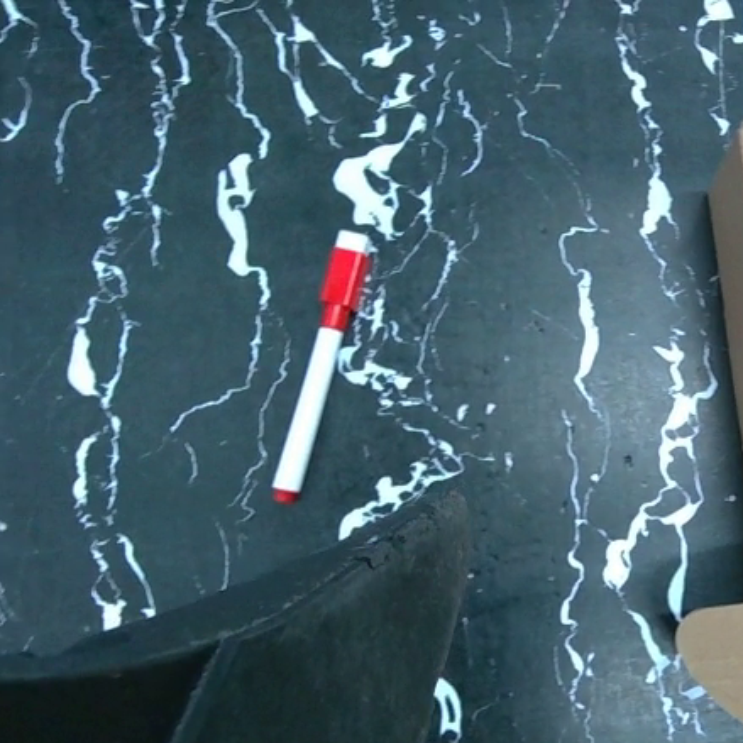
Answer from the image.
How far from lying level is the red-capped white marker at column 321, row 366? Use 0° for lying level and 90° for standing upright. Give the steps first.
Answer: Ends: upper column 359, row 233; lower column 282, row 502
Axis, lower to upper (right, down, forward): (0.26, -0.96, 0.07)
Up: (-0.22, -0.17, -0.96)
Result: 2°
